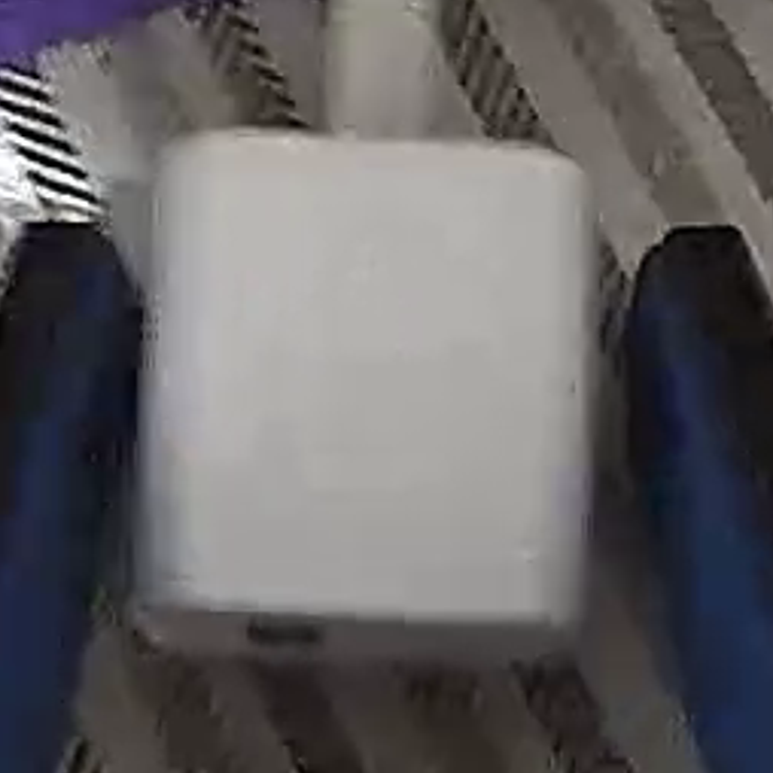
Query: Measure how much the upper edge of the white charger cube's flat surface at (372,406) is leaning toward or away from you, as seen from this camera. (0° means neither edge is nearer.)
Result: 8 deg away from me
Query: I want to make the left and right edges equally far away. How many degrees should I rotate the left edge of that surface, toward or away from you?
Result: turn it 1 deg away from me
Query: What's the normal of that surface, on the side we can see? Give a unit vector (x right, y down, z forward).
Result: x=0.02, y=-0.14, z=-0.99
